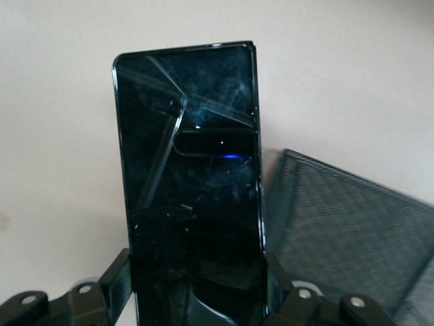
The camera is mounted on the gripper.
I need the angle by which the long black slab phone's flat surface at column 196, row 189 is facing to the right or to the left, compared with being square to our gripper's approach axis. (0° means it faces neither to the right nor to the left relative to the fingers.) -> 4° to the left
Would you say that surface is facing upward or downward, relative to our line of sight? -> downward
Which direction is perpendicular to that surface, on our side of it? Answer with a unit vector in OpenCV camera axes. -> (-0.07, 0.10, -0.99)
